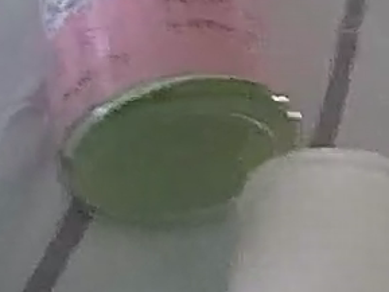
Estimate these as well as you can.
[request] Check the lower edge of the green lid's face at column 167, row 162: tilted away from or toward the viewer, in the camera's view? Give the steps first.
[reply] Normal (right, down, forward): [0.15, 0.78, -0.60]
Result: Away.
